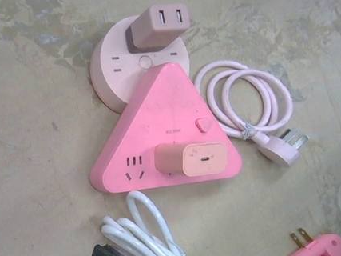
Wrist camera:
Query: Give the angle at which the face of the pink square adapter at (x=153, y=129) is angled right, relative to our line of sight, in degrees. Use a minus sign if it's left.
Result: 31
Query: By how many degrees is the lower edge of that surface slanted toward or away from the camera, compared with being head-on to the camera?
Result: Toward by 2 degrees
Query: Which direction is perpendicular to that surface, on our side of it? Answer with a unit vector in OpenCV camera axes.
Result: [0.55, -0.03, -0.83]
